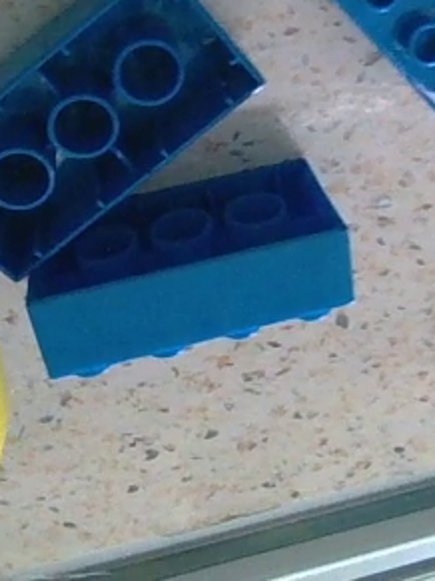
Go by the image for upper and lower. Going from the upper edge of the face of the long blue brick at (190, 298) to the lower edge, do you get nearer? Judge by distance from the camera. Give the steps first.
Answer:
Normal (right, down, forward): (0.16, 0.55, -0.82)
Result: no
